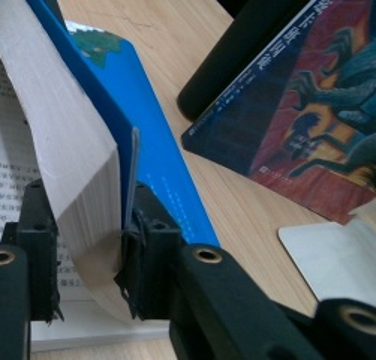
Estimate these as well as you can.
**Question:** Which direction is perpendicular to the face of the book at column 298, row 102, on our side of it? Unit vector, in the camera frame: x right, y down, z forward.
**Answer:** (0.10, 0.78, -0.62)

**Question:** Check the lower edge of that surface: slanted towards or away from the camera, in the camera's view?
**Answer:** away from the camera

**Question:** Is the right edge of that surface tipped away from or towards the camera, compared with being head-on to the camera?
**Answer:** away from the camera

